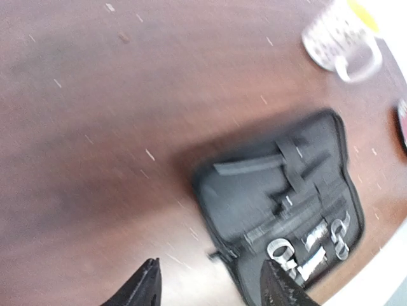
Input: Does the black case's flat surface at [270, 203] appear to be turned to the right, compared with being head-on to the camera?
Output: yep
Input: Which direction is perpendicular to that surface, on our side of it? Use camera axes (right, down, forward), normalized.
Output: x=0.29, y=0.02, z=-0.96
